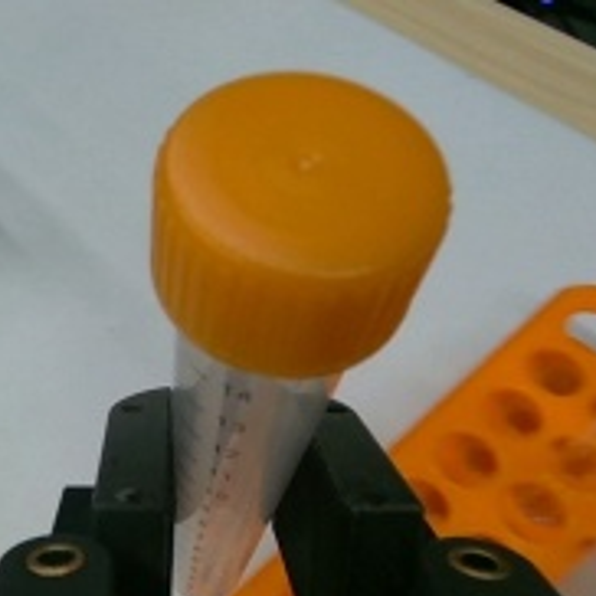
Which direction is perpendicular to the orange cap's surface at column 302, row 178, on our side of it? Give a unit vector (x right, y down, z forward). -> x=0.15, y=-0.54, z=-0.83
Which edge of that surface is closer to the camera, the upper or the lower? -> the lower edge
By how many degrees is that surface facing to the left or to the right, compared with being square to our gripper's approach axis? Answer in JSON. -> {"direction": "left", "degrees": 2}
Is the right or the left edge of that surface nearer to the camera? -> the left edge
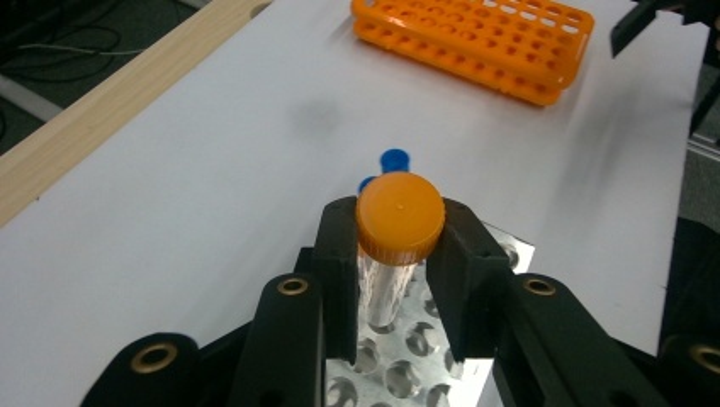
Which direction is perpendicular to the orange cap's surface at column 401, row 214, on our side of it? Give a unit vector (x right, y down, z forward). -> x=0.02, y=-0.57, z=-0.82
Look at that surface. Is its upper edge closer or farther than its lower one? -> farther
